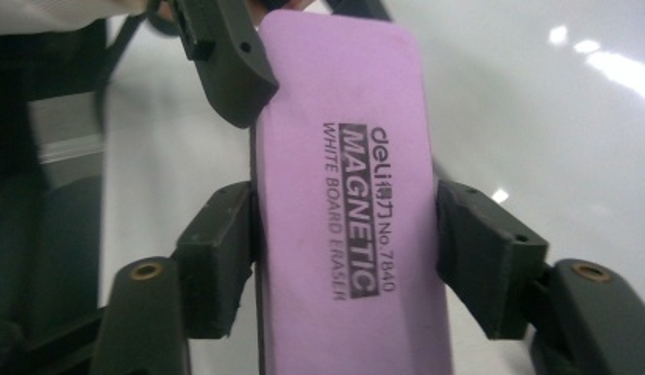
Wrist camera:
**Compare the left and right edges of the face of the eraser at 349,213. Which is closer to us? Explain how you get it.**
Normal (right, down, forward): (0.22, -0.13, -0.97)
Result: Left.

